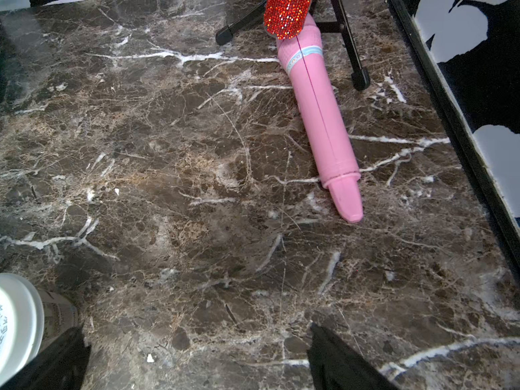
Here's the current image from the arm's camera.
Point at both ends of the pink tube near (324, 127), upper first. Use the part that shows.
(294, 24) and (352, 222)
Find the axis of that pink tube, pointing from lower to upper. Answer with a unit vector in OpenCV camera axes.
x=-0.19, y=-0.94, z=0.27
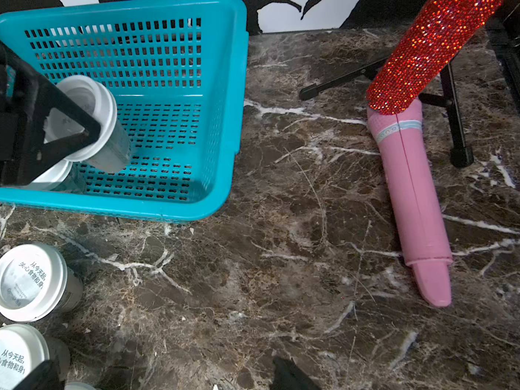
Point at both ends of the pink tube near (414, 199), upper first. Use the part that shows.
(392, 98) and (438, 306)
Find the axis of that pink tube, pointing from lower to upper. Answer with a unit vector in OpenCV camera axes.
x=-0.06, y=-0.92, z=0.39
